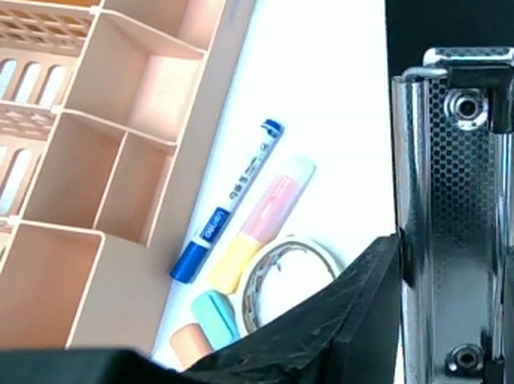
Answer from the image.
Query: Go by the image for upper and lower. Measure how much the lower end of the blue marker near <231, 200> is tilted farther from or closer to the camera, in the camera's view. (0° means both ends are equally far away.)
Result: closer by 3 degrees
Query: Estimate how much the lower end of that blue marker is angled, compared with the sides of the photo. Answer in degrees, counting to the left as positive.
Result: 33
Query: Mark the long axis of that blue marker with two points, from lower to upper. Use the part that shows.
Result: <178, 281> and <280, 124>
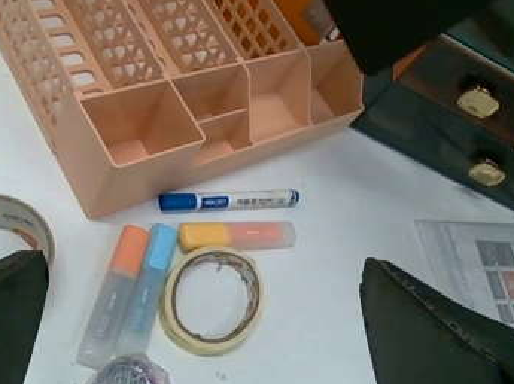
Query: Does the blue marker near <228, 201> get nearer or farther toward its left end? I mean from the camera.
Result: nearer
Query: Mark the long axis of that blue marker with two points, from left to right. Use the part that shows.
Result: <158, 204> and <298, 198>
